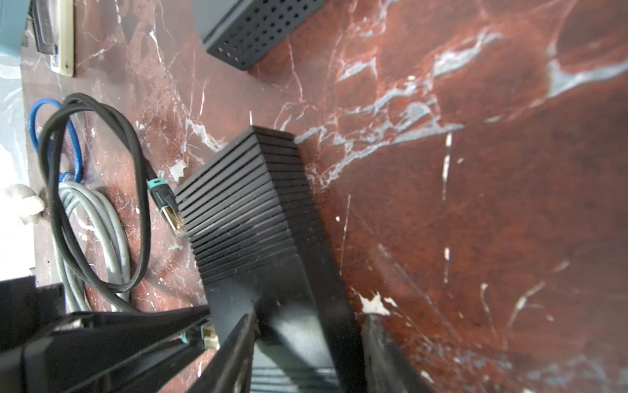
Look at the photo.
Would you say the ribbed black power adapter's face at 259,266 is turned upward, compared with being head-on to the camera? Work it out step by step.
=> Normal (right, down, forward): [-0.48, 0.08, -0.87]
Result: No
